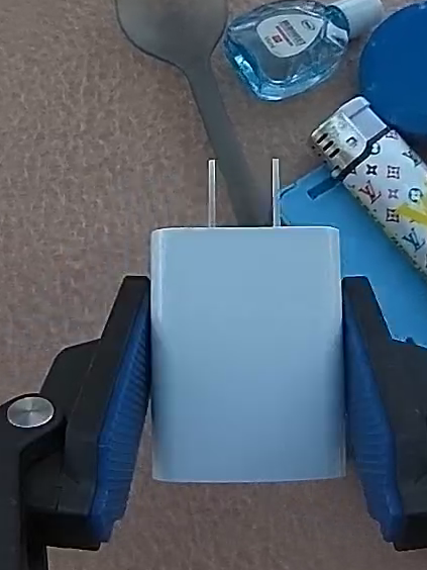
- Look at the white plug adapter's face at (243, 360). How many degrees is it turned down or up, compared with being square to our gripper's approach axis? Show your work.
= Normal (right, down, forward): x=-0.04, y=-0.05, z=-1.00
Fingers: x=0.04, y=-0.49, z=0.87
Result: Up by 32 degrees.
